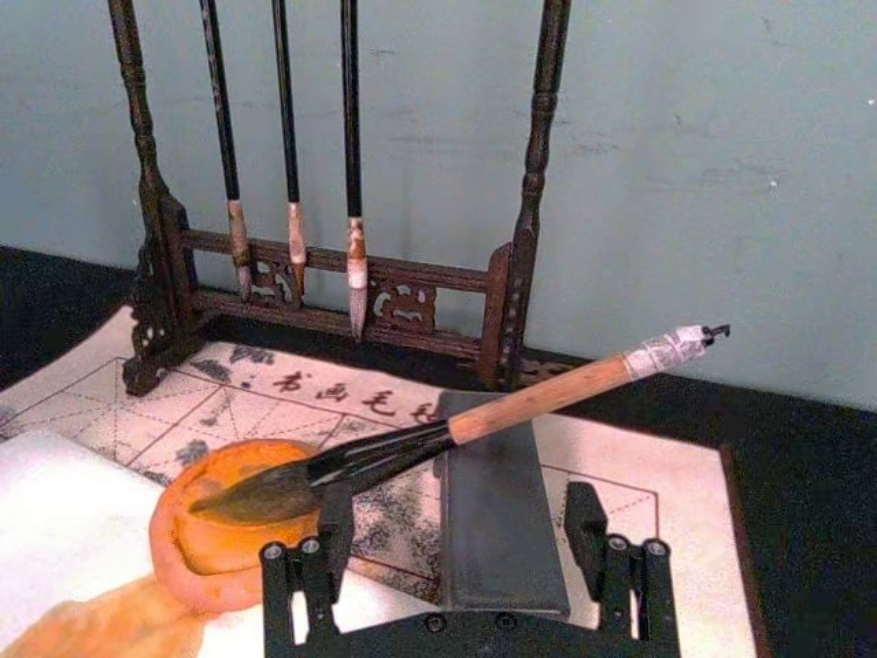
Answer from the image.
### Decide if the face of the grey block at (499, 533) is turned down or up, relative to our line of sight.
Up

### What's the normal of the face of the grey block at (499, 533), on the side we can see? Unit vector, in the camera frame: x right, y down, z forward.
[0.00, -0.88, -0.47]

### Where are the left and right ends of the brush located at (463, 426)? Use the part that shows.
(193, 521) and (730, 330)

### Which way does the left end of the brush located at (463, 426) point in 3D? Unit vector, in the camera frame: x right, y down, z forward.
[-0.91, 0.36, 0.20]

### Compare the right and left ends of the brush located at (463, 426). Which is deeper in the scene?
The left end

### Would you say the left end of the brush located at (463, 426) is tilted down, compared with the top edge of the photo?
Yes

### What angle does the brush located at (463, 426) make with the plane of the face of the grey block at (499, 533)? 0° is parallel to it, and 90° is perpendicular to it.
25 deg

